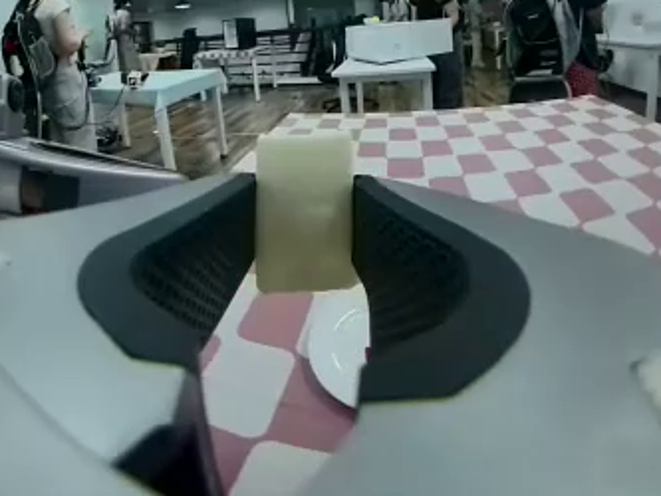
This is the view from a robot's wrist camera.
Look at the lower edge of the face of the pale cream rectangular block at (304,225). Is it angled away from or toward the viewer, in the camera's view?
away
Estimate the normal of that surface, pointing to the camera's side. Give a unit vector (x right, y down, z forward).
x=0.20, y=0.51, z=-0.84
